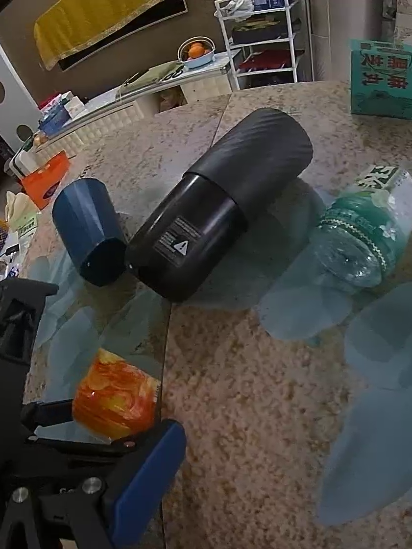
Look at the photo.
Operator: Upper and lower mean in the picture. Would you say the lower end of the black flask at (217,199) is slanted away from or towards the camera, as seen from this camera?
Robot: Towards
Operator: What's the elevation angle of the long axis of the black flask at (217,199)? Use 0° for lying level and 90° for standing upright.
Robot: 4°
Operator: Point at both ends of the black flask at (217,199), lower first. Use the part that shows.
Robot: (149,286) and (296,121)
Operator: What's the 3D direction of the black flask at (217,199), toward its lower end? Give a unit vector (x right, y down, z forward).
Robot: [-0.60, 0.80, -0.09]
